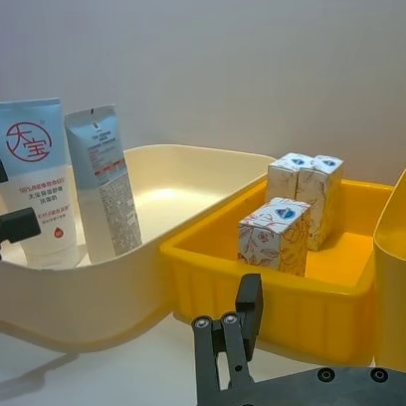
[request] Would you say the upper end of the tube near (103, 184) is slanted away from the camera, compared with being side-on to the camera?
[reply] no
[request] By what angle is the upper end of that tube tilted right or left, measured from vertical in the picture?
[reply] left by 9 degrees
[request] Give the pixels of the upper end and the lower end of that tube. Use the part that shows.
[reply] (91, 106) and (115, 259)
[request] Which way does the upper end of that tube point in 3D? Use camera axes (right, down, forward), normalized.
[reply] (-0.09, -0.97, -0.22)
